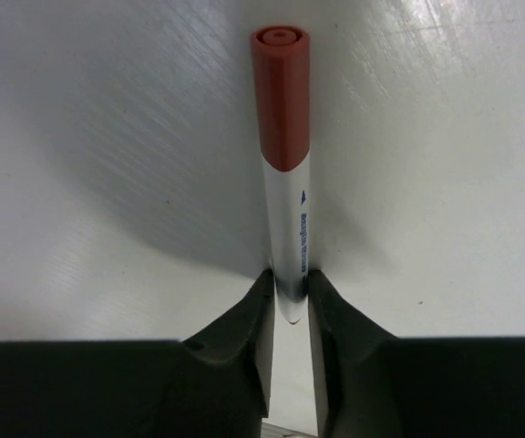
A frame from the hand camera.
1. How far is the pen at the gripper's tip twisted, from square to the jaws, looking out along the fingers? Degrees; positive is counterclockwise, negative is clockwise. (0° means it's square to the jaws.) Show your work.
Ends: lower (295,322); upper (275,26)
Axis, upper to lower (right, down, forward): [0.10, 0.66, 0.74]
Fingers: [0.06, -0.75, 0.66]
Result: 2
